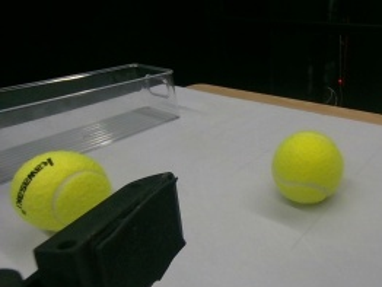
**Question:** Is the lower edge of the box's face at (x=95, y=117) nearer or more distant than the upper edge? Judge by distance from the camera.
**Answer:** More distant.

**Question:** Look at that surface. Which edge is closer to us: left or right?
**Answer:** Left.

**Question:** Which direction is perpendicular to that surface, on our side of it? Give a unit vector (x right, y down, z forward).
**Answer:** [0.66, 0.24, -0.72]

